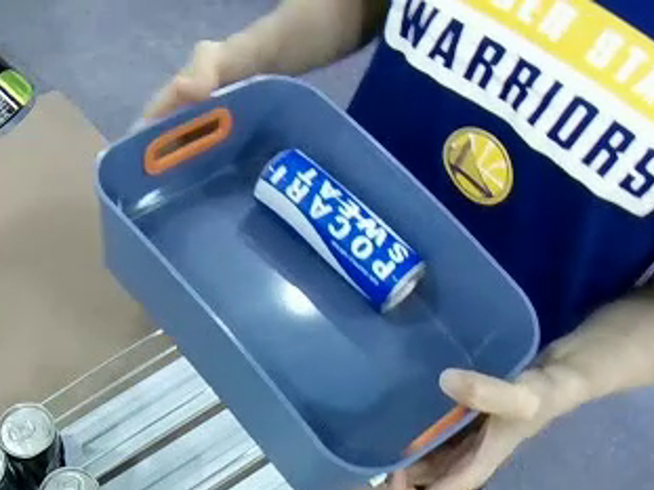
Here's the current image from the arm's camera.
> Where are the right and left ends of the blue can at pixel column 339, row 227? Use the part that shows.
column 408, row 293 and column 268, row 163
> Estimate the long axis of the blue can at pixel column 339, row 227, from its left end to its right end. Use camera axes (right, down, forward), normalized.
[0.70, 0.67, -0.26]
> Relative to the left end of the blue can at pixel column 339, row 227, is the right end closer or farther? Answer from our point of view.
Closer.
